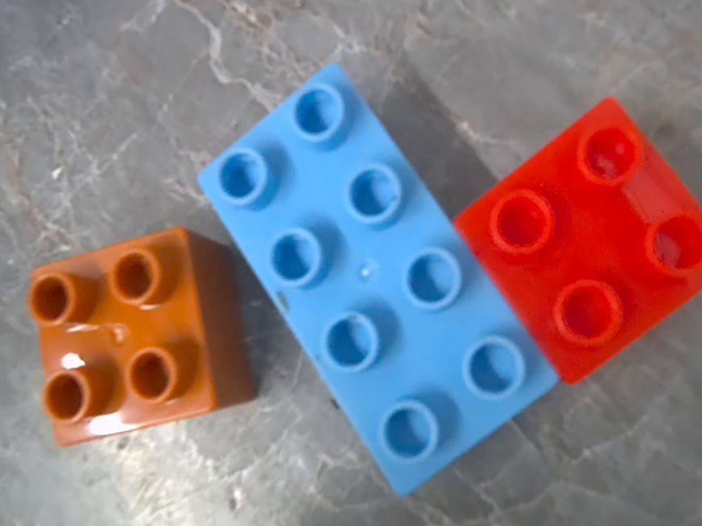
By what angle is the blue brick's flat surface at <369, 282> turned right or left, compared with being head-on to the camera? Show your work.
Normal (right, down, forward): [-0.18, -0.15, -0.97]
Result: Left by 9°.

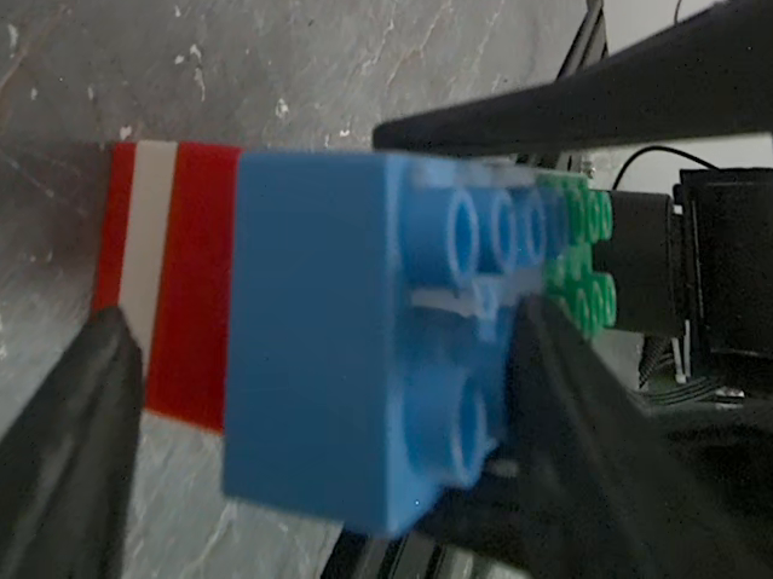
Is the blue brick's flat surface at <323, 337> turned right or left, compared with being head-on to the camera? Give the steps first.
Normal (right, down, forward): [-0.37, 0.14, -0.92]
Result: Left.

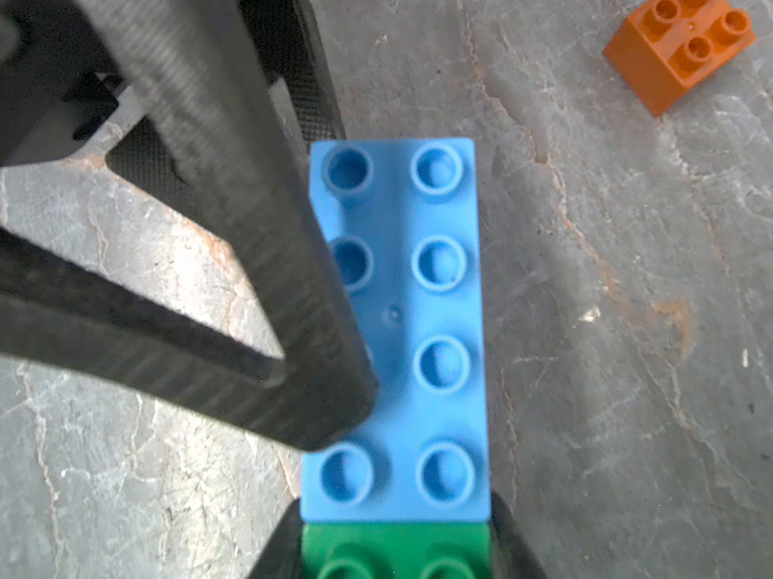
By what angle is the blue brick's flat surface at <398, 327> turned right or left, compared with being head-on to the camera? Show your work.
Normal (right, down, forward): [-0.07, -0.16, -0.98]
Result: Left by 3°.

